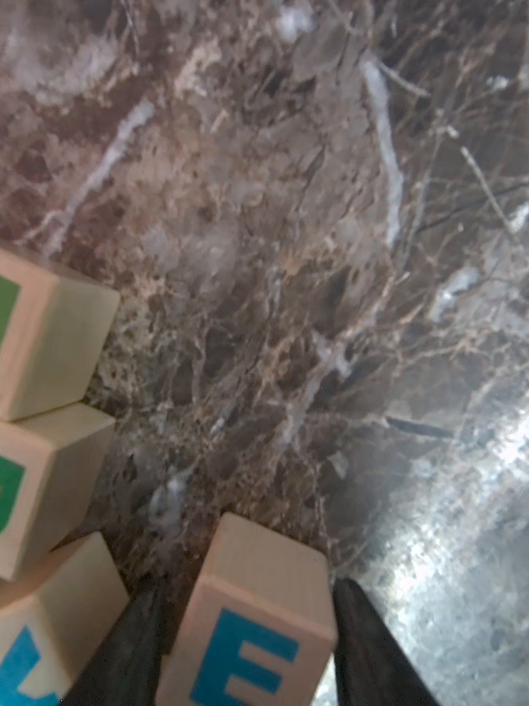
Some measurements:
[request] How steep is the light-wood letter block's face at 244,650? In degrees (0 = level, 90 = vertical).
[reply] 1°
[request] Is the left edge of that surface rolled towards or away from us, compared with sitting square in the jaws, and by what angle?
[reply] 4° away
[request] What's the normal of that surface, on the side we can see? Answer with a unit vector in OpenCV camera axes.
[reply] x=-0.04, y=0.05, z=-1.00
